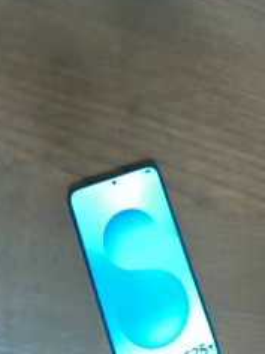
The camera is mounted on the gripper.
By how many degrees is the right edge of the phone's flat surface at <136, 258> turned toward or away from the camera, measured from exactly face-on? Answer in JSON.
{"direction": "away", "degrees": 9}
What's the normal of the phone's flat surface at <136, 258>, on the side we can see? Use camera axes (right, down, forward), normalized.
(0.15, -0.13, -0.98)
